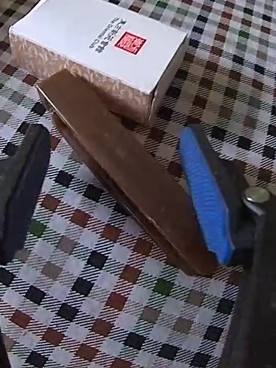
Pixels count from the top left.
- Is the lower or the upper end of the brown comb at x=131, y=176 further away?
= upper
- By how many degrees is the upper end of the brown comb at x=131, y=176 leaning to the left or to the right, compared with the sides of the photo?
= 39° left
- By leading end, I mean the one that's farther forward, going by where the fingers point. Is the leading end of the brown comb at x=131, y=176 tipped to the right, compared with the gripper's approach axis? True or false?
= false
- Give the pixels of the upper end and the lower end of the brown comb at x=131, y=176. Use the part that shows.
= x=52, y=73 and x=214, y=272
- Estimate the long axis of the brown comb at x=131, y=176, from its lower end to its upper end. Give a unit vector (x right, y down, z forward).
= (-0.61, -0.77, 0.19)
